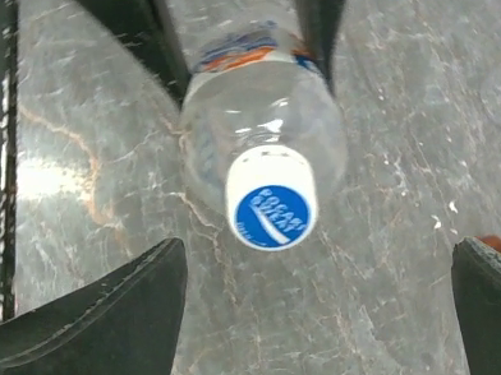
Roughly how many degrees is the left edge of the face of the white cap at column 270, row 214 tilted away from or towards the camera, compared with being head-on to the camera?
2 degrees towards.
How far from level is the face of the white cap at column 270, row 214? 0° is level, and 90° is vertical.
37 degrees.
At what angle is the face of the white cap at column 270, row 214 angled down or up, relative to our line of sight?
22 degrees down.
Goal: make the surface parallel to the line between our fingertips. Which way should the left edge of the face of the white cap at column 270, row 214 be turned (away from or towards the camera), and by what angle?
Turn it 7 degrees away from the camera.
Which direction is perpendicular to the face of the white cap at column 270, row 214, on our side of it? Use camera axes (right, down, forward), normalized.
[0.00, 0.34, -0.94]
